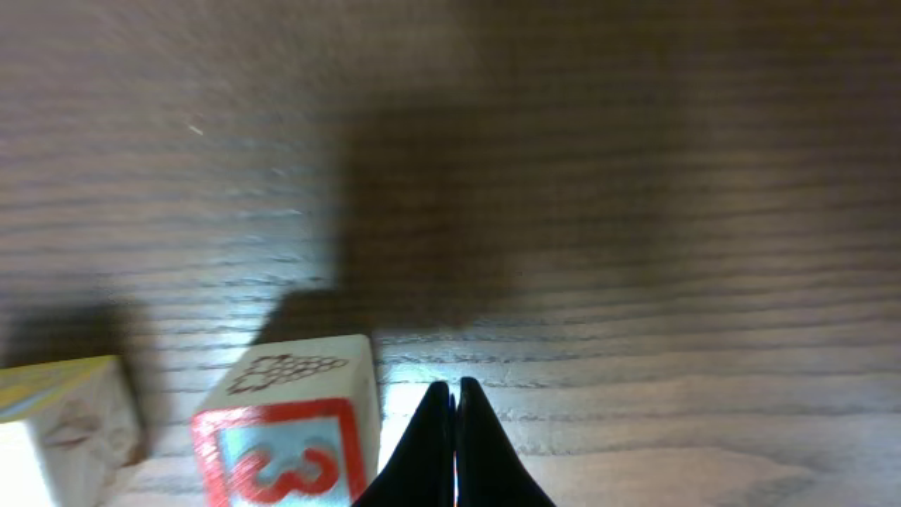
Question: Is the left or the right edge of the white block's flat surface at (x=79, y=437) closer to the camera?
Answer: Left.

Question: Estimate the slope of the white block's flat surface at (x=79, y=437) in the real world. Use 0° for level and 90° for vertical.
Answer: 87 deg.

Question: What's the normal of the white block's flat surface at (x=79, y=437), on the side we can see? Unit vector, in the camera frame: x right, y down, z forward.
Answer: x=0.98, y=-0.16, z=0.09

